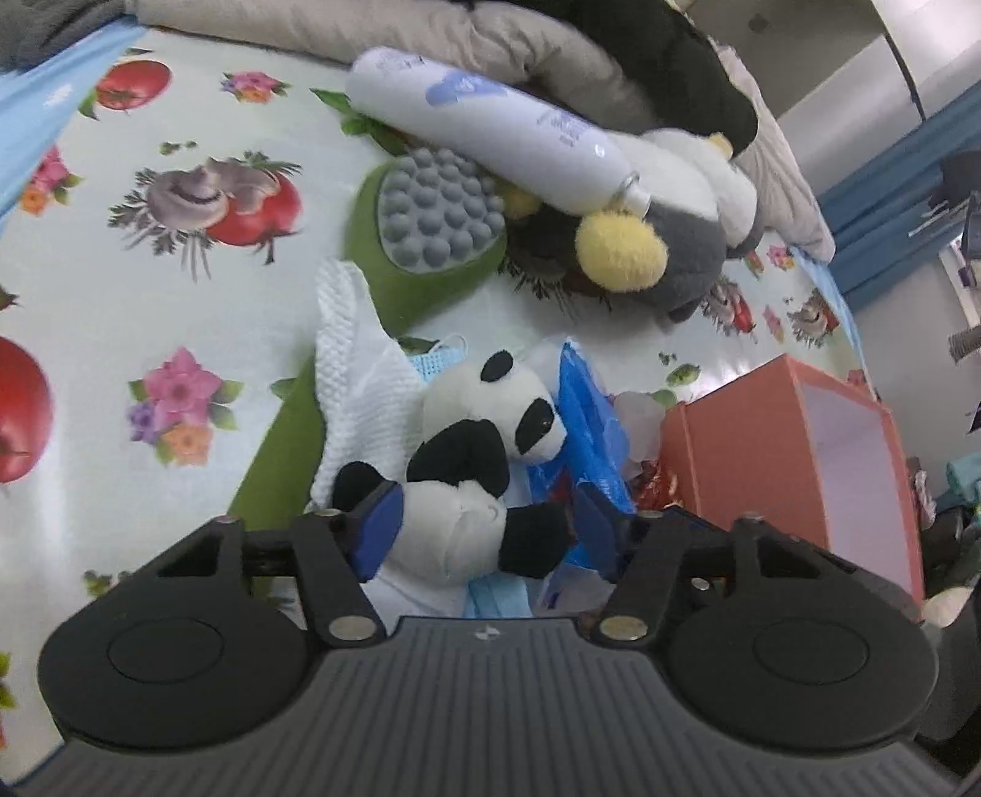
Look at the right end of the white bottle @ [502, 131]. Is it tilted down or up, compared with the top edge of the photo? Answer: Down
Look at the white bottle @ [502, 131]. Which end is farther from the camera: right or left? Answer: Left
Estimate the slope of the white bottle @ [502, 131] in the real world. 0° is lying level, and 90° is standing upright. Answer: 18 degrees
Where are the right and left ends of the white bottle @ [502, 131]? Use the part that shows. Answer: [648, 210] and [349, 72]
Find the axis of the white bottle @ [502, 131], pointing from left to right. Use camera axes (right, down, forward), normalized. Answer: [0.82, 0.56, -0.12]
